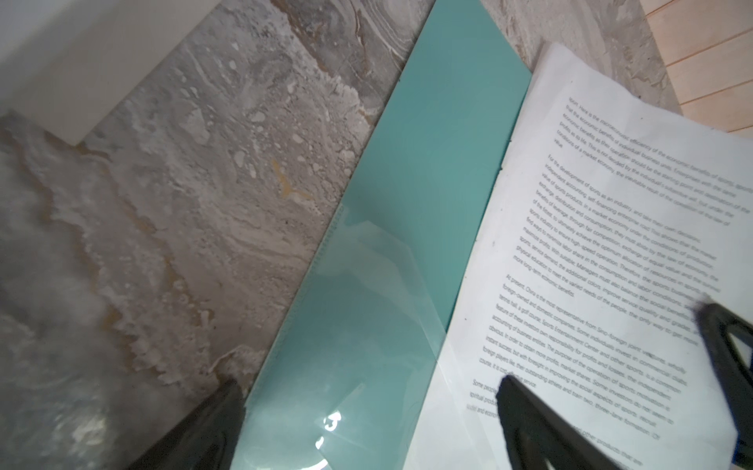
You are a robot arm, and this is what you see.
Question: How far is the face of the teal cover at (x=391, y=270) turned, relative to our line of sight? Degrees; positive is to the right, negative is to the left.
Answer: 33

